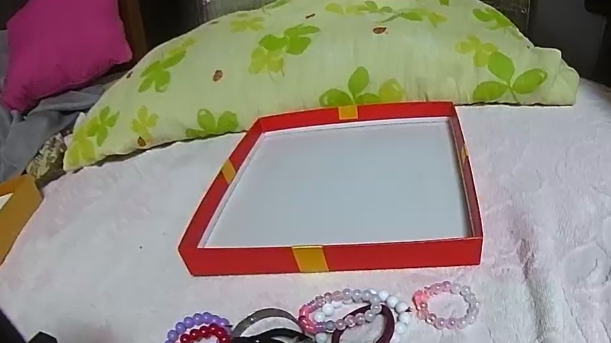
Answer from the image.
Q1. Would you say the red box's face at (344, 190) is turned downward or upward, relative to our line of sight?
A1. upward

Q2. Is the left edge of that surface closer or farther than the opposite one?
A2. farther

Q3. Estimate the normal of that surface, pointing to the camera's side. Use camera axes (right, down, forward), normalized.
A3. (-0.20, -0.84, -0.51)

